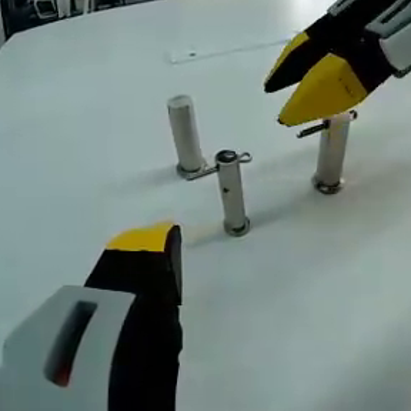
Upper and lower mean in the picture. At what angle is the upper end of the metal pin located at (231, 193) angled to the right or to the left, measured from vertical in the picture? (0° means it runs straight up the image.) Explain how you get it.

Ends: upper (226, 150); lower (238, 236)
Result: Left by 8 deg.

